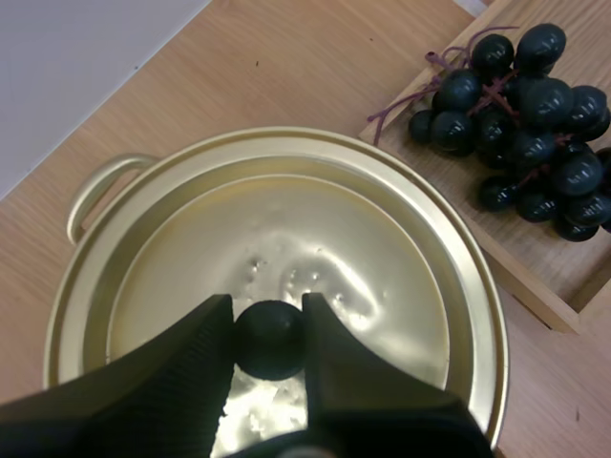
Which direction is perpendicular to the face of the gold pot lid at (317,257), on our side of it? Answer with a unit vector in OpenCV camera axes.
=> (-0.08, -0.09, -0.99)
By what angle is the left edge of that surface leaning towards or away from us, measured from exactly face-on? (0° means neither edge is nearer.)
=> away from us by 3°
